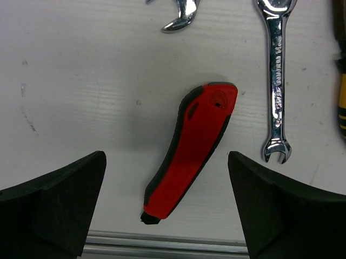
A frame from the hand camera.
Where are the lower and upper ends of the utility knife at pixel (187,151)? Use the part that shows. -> (147,225) and (226,80)
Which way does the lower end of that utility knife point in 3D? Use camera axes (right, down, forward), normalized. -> [-0.41, 0.84, 0.36]
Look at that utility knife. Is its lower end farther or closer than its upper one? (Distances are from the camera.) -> Farther.
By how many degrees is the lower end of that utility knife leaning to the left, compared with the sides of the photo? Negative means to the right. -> 28
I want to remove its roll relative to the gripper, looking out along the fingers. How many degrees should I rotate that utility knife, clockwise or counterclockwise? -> Turn it CCW by 27°.
